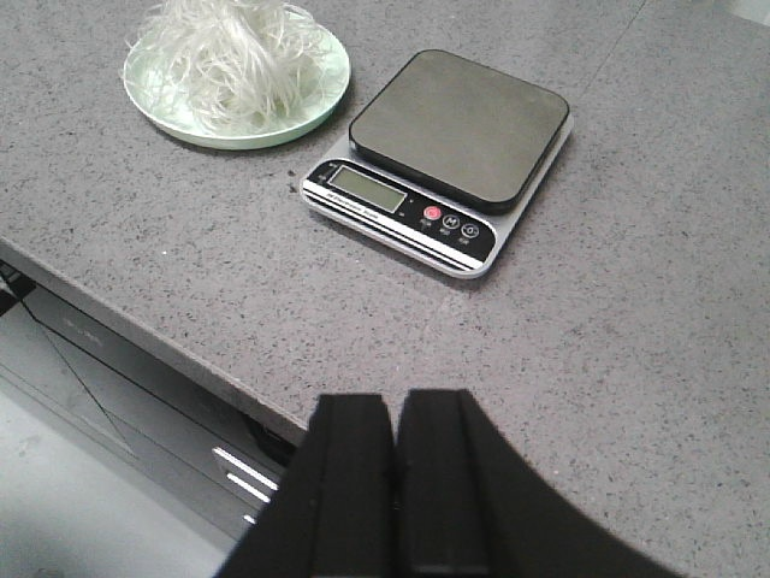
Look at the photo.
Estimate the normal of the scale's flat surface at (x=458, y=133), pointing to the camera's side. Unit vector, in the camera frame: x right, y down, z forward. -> (0.07, -0.57, -0.82)
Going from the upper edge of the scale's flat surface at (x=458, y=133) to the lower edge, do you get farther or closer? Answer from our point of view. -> Closer.
